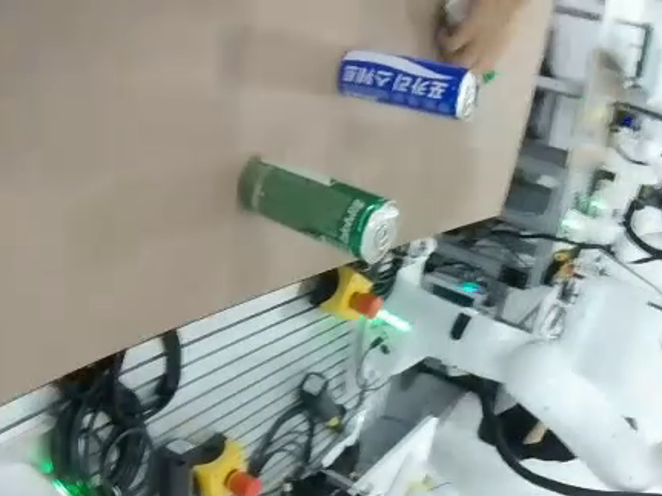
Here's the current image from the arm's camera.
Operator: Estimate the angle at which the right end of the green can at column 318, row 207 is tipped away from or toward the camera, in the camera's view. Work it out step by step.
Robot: Ends: right column 397, row 236; left column 239, row 181
Axis, left to right (right, down, forward): x=0.81, y=0.32, z=-0.48
Result: Toward by 32°.
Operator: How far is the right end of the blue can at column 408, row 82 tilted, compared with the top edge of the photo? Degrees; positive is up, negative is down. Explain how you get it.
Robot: Ends: right column 476, row 98; left column 339, row 69
Result: -12
